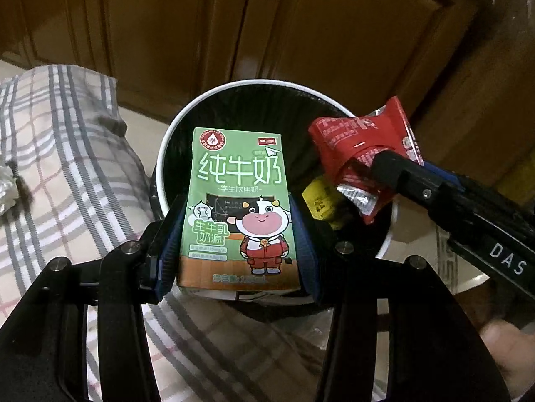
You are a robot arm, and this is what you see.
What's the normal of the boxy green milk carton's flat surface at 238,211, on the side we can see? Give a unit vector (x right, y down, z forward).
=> x=0.18, y=-0.48, z=-0.86
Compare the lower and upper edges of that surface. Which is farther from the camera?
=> upper
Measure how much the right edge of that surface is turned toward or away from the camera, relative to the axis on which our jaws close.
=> away by 4°
